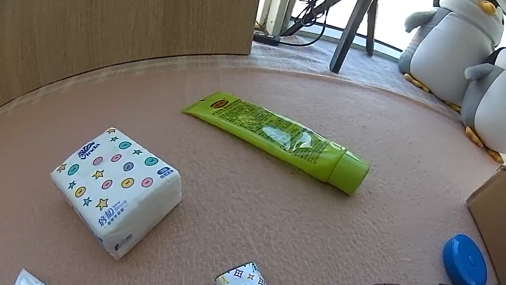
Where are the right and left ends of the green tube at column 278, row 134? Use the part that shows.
column 362, row 182 and column 190, row 96
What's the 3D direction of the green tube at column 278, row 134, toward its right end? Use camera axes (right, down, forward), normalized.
[0.76, 0.41, -0.50]
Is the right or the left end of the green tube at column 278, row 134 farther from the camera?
Left
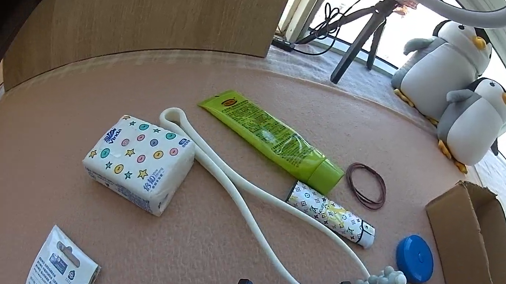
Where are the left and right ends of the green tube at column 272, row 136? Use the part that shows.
column 208, row 91 and column 334, row 186
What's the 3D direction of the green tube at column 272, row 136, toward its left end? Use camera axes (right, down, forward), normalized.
[-0.68, -0.55, 0.48]
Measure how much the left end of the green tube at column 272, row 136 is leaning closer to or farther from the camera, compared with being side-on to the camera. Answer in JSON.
{"direction": "farther", "degrees": 30}
